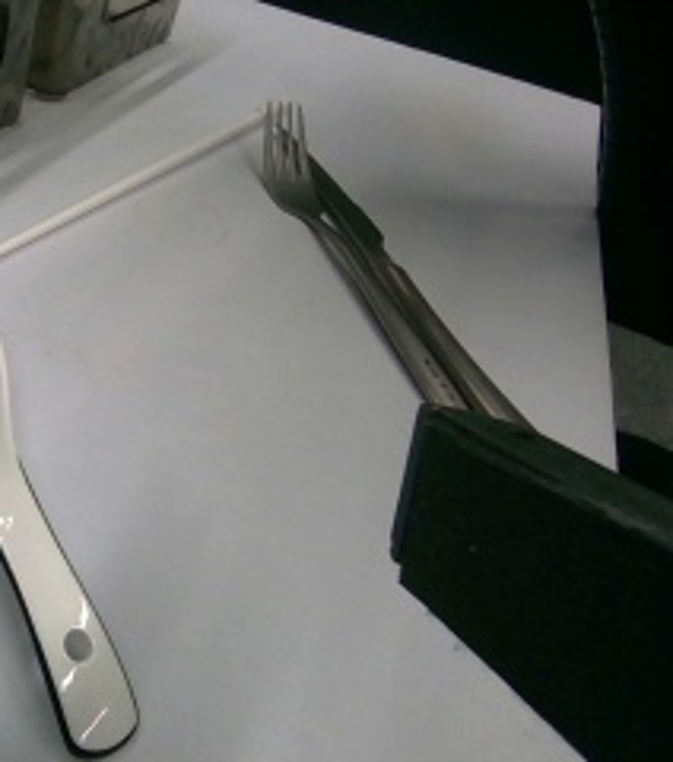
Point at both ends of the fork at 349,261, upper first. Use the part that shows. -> 250,119 and 453,413
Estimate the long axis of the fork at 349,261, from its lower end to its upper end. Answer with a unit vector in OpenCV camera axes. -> (-0.37, -0.73, 0.57)
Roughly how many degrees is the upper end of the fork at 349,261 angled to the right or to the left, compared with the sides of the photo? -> 35 deg left.
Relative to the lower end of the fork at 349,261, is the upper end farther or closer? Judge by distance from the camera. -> Farther.
